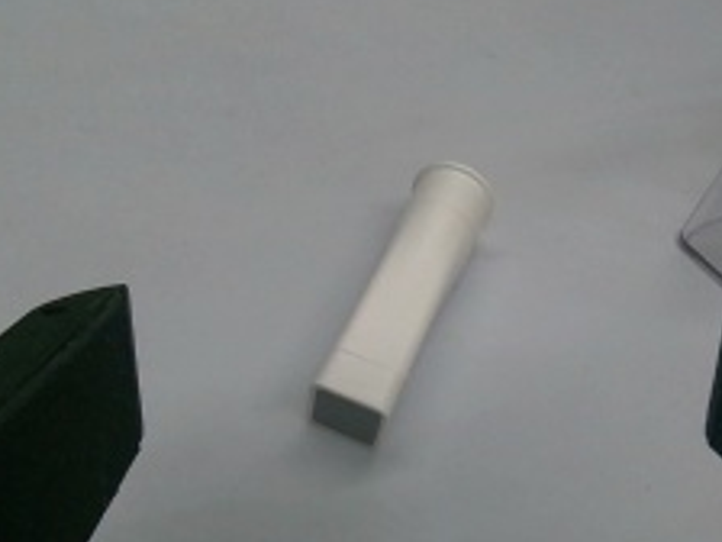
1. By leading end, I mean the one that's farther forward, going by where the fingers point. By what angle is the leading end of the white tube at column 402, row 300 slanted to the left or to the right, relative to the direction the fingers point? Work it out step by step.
Ends: upper column 468, row 167; lower column 336, row 431
Axis, lower to upper (right, down, forward): (0.39, -0.68, 0.62)
Fingers: (0.03, -0.24, 0.97)
Result: Right by 26 deg
